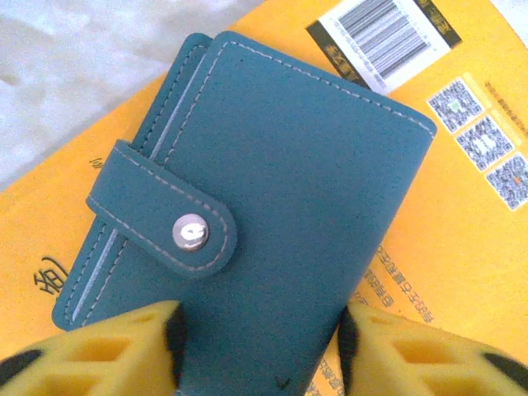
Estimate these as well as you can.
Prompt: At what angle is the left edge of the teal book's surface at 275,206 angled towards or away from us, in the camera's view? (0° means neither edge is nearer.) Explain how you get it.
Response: Normal (right, down, forward): x=-0.11, y=-0.06, z=-0.99
Result: 4° away from us

